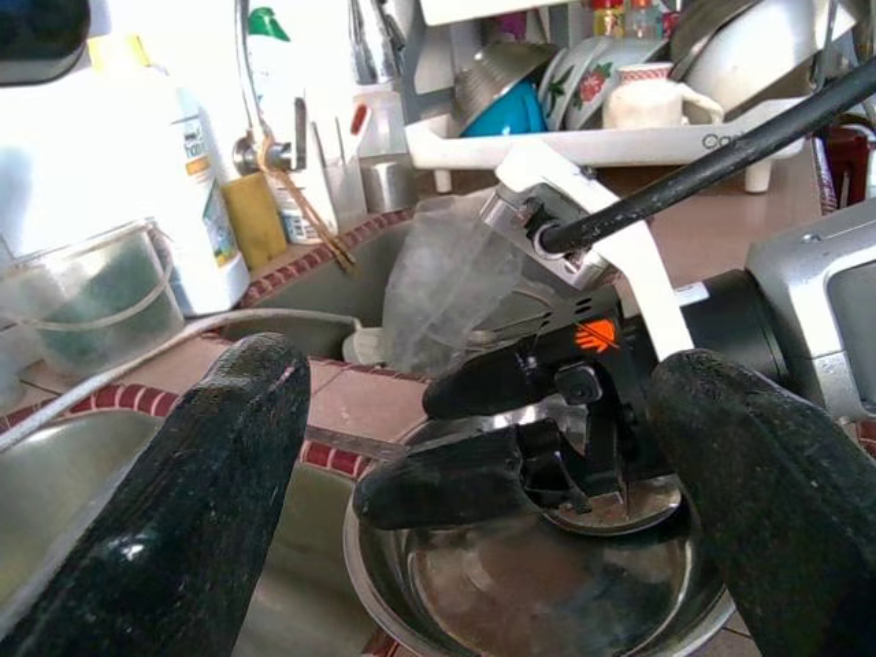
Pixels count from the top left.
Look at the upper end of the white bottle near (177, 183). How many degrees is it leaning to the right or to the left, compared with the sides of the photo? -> To the left by 22°.
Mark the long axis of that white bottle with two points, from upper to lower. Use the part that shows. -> (115, 34) and (229, 309)
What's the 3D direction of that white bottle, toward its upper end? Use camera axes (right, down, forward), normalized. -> [-0.21, -0.88, -0.43]
